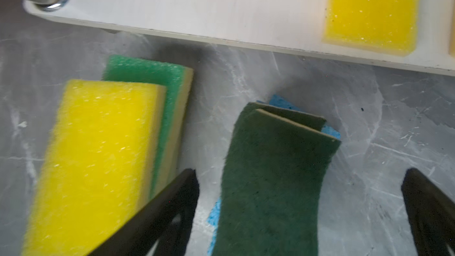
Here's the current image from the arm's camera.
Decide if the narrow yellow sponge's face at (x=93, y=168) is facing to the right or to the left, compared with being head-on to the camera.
to the left

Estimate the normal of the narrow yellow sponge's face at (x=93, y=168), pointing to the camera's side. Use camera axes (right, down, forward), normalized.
[-0.31, 0.06, -0.95]

